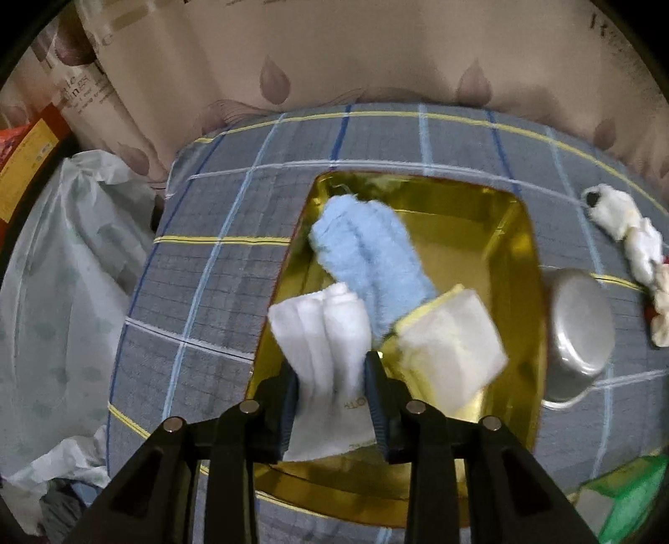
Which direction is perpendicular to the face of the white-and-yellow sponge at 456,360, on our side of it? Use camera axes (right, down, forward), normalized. x=0.06, y=-0.21, z=-0.98
